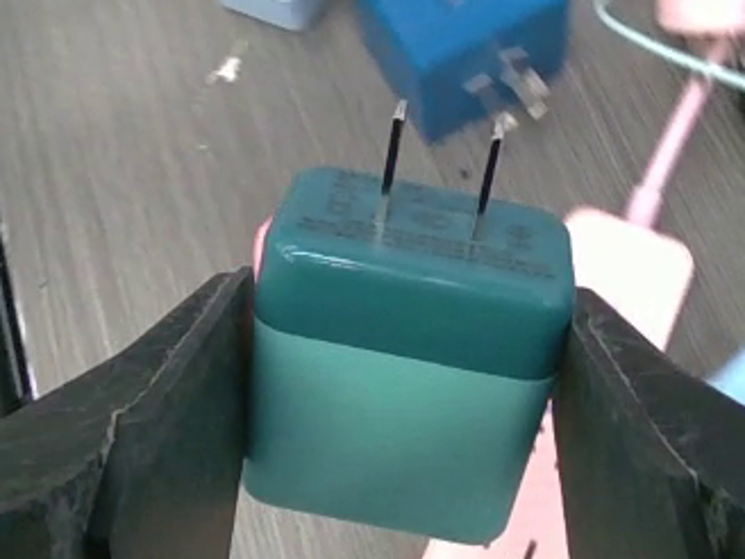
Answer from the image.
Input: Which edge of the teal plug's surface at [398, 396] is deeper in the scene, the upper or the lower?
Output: Lower
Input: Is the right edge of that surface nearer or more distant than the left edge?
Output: Nearer
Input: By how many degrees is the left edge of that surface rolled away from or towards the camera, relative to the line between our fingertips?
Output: 6° away
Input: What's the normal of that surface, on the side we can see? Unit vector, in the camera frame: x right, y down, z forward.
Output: x=-0.16, y=0.52, z=-0.84
